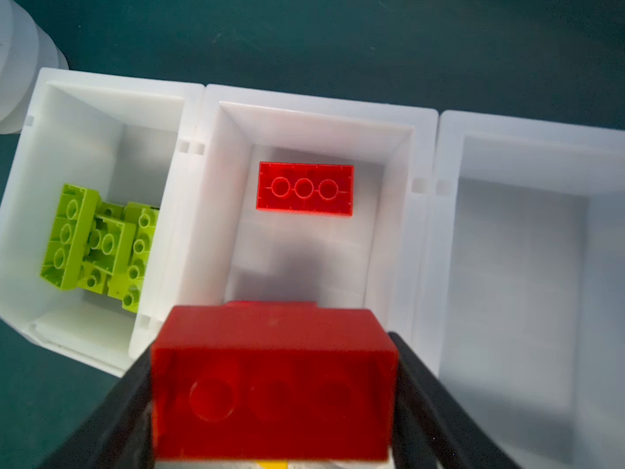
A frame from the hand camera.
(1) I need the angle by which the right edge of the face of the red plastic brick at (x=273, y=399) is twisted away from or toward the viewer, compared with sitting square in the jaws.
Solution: away by 1 degree
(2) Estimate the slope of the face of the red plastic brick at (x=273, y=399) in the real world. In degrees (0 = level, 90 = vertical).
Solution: 17 degrees
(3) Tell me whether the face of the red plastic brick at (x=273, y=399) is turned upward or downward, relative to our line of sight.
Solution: down
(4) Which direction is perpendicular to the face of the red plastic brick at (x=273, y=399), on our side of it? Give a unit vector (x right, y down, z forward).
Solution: x=0.18, y=0.16, z=-0.97
